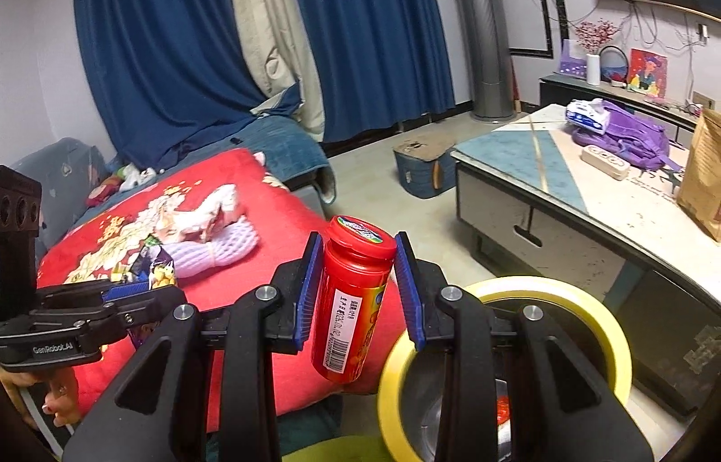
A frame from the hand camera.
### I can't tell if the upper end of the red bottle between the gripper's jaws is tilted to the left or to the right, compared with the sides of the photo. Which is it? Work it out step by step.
Ends: upper (368, 220); lower (329, 381)
Result: right

